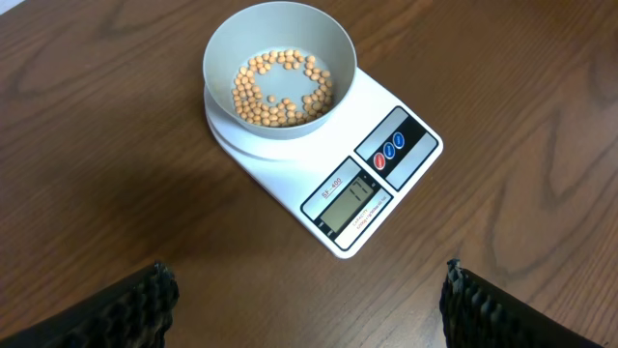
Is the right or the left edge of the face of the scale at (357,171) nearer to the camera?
left
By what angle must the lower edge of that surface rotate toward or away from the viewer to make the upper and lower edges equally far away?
turn it 15 degrees away from the viewer
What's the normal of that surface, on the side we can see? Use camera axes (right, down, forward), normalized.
(0.11, -0.25, -0.96)
